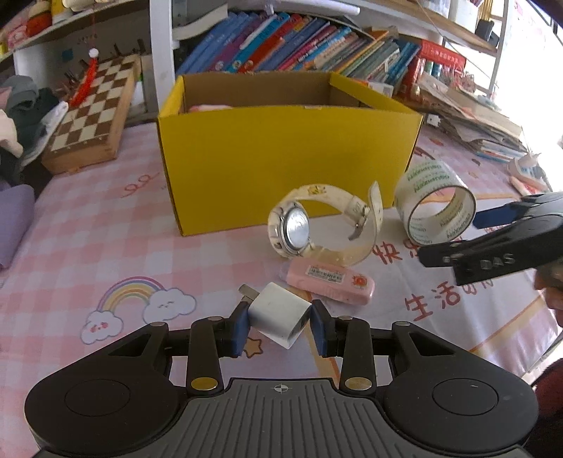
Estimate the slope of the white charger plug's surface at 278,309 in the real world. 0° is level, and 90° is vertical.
7 deg
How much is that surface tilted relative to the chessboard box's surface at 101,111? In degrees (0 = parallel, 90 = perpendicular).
24 deg
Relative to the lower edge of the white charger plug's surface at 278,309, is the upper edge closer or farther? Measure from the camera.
farther
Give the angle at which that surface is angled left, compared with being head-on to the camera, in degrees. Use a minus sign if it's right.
4
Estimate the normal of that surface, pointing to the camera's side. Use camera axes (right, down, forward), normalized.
[-0.05, -0.69, -0.72]
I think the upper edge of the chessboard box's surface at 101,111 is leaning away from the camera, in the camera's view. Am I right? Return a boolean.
true
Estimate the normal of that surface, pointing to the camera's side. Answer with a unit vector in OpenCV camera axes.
[0.16, -0.37, -0.92]
